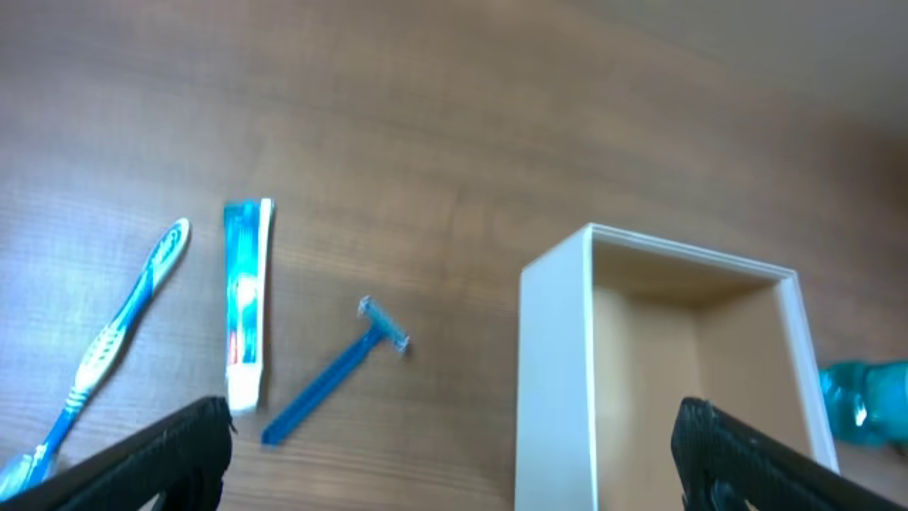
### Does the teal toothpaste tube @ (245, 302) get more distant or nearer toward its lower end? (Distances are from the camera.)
nearer

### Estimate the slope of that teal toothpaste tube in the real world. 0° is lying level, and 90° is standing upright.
5 degrees

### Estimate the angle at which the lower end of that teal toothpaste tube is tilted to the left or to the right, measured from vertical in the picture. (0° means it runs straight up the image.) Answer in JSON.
{"direction": "left", "degrees": 3}

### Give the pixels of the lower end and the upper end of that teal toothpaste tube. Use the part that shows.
(240, 411) and (250, 197)

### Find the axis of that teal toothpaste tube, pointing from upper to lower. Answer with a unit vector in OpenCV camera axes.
[0.13, 0.91, -0.40]

